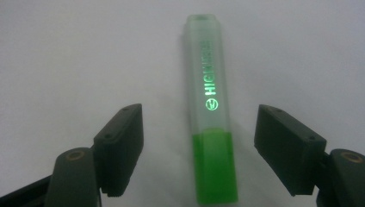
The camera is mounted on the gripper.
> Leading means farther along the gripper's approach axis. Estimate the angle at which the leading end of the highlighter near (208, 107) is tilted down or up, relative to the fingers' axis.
59 deg up.
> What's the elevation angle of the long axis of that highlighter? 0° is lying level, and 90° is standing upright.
1 deg.
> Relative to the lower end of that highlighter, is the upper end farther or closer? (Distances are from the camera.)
Farther.
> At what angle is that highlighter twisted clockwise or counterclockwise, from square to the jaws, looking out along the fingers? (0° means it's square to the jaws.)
4 deg counterclockwise.
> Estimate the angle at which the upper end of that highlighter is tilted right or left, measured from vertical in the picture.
5 deg left.
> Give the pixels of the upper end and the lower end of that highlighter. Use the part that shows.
(200, 14) and (216, 203)
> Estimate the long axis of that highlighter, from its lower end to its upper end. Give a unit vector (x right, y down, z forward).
[-0.05, -0.97, 0.22]
